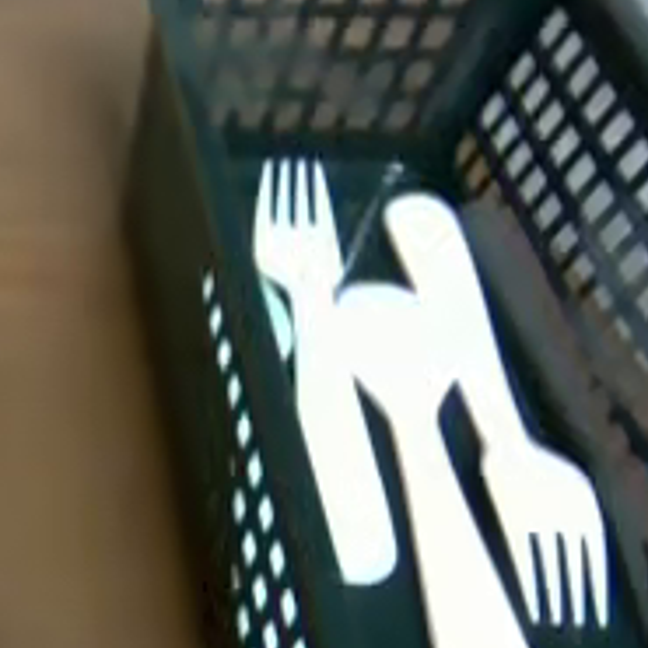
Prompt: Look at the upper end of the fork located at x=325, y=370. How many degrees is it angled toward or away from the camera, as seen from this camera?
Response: away by 40°

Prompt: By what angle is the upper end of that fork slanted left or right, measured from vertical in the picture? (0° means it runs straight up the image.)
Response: left by 12°

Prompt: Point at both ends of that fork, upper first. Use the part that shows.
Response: x=280, y=160 and x=370, y=583

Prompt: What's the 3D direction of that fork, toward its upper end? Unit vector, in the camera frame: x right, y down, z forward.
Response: [-0.16, -0.74, 0.66]

